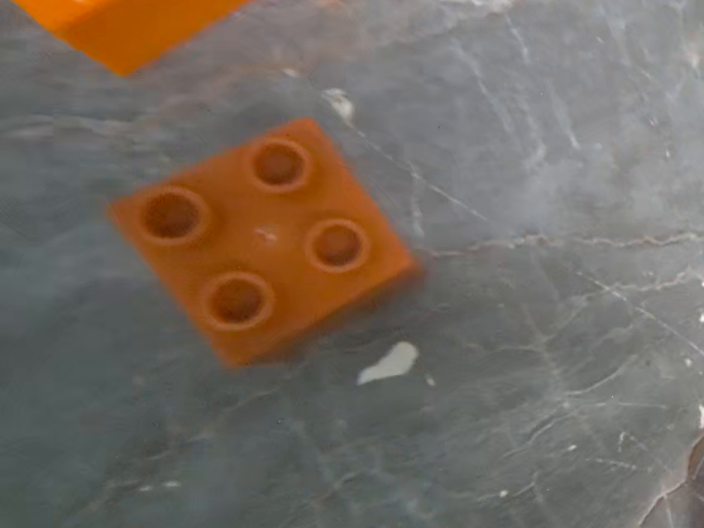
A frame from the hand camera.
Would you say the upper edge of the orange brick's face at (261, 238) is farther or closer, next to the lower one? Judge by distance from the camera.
farther
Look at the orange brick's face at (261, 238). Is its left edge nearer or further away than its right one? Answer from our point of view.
further away
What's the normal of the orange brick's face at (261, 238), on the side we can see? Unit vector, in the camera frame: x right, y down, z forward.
x=-0.23, y=-0.11, z=-0.97
